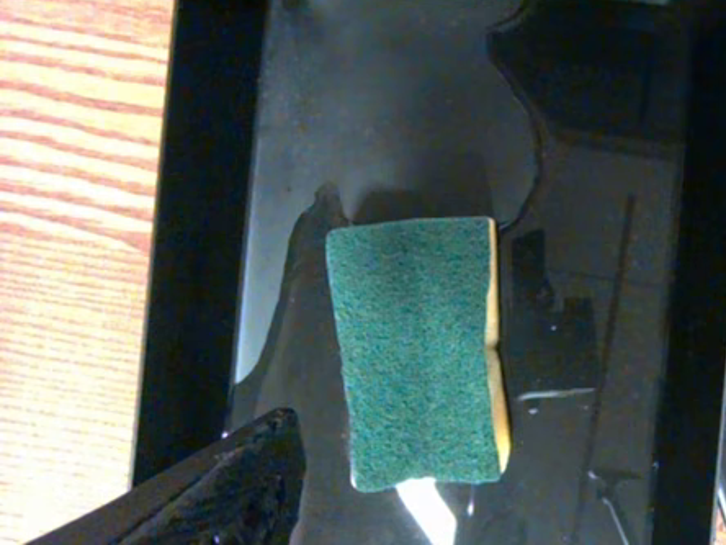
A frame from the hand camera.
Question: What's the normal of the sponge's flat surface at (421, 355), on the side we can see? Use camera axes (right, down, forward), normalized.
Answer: [-0.25, 0.00, -0.97]

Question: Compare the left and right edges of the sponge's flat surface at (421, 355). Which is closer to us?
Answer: right

